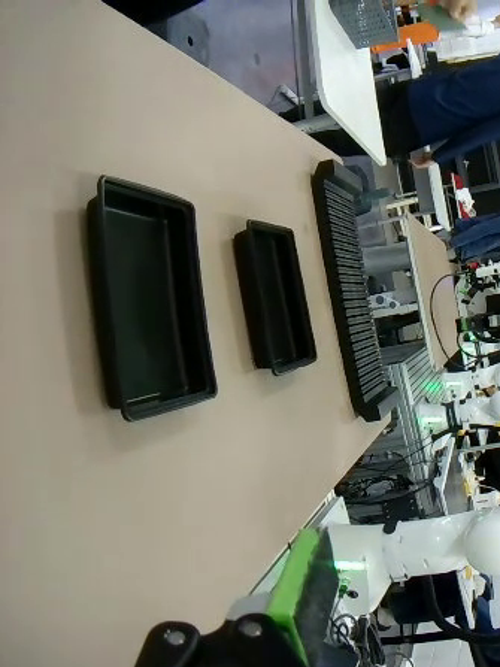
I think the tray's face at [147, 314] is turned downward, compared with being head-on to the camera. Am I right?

no

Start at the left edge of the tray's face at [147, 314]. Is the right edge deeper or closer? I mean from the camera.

deeper

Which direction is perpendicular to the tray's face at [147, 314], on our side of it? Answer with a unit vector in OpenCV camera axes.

(0.86, -0.18, -0.47)

